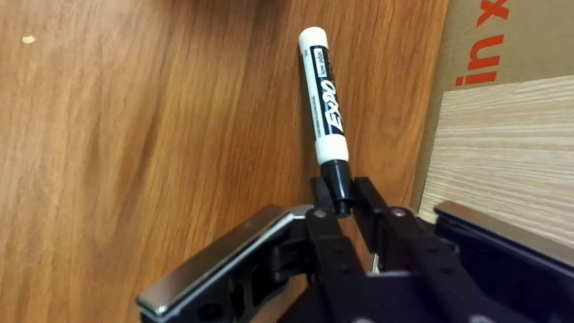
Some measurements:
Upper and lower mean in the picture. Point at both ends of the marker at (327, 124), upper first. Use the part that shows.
(310, 27) and (342, 216)
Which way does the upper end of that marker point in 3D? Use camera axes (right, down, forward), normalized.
x=-0.11, y=-0.93, z=0.35
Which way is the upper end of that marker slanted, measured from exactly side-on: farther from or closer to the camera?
farther from the camera
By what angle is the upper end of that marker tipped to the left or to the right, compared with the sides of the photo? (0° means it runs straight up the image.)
10 degrees to the left
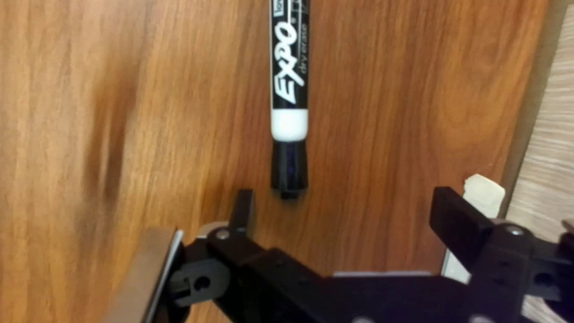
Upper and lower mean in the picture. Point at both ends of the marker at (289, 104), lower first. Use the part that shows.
(287, 198) and (291, 0)
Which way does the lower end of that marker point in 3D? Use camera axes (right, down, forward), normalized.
x=-0.02, y=0.98, z=0.18
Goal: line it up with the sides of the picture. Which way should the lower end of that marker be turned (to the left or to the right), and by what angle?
turn it 1 degree to the right
